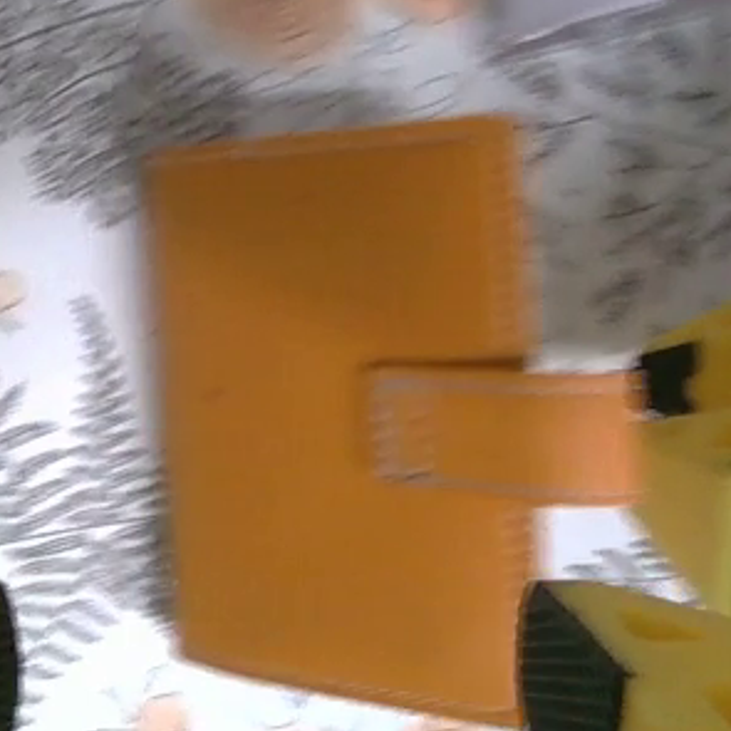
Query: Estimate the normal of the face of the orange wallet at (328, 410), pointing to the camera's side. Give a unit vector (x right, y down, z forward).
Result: (-0.39, 0.16, -0.91)
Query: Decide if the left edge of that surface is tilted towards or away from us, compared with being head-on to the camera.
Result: Away from us.
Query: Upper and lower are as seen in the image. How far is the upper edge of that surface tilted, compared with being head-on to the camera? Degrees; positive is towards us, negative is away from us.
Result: 13
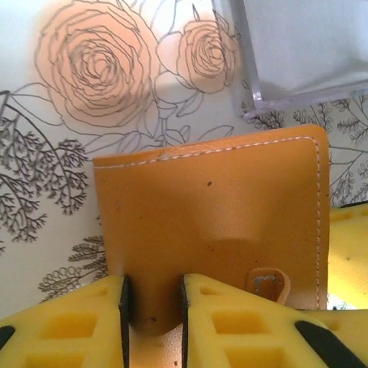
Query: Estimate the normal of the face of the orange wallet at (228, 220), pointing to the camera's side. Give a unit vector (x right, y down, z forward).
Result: (0.29, 0.22, -0.93)
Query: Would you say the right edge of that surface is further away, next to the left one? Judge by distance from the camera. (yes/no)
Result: Yes.
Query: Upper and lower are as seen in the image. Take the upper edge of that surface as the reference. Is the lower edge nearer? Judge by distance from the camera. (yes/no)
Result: No.
